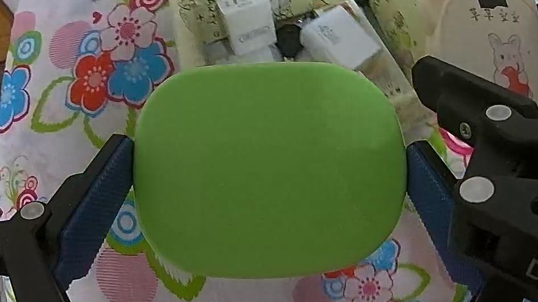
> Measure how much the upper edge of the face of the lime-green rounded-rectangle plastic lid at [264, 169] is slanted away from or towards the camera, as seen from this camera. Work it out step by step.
Normal (right, down, forward): [-0.01, -0.05, -1.00]
Result: 0 deg.
